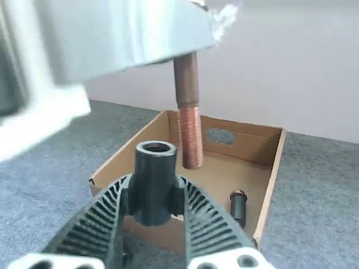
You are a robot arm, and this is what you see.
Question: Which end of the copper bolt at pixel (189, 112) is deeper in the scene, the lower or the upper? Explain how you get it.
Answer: Ends: upper (184, 53); lower (193, 169)
Axis, lower to upper (right, down, forward): x=-0.08, y=-0.96, z=-0.26
Result: lower

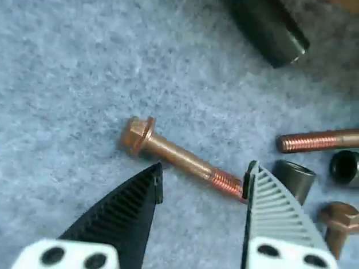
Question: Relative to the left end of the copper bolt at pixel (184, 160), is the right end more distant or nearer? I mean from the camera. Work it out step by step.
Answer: Ends: right (247, 195); left (125, 126)
Axis, left to right (right, down, forward): x=0.84, y=0.49, z=0.22
Result: more distant

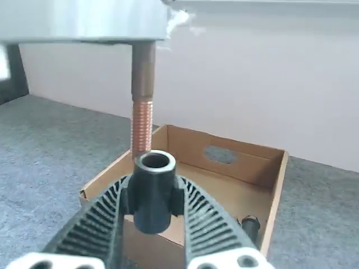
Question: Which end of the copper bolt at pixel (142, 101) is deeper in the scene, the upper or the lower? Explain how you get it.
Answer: Ends: upper (144, 41); lower (141, 158)
Axis, lower to upper (right, down, forward): x=0.09, y=-0.90, z=-0.43
Result: lower

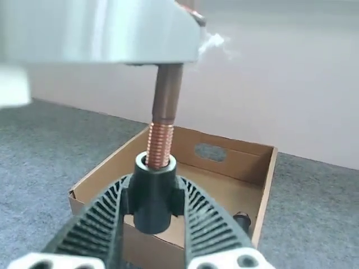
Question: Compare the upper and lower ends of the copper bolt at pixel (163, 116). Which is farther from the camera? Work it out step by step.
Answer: Ends: lower (155, 169); upper (171, 62)
Axis, upper to lower (right, down, forward): x=-0.16, y=0.93, z=0.34
Result: lower

